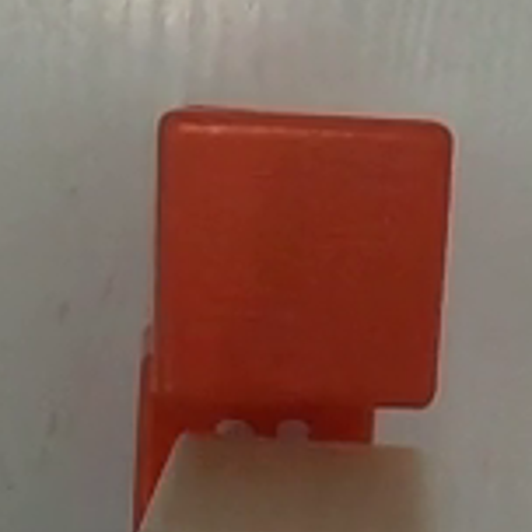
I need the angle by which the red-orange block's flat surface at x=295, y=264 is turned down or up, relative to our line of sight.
5° down
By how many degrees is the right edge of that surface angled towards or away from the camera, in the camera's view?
4° away
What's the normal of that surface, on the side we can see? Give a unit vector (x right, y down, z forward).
[0.05, 0.10, -0.99]
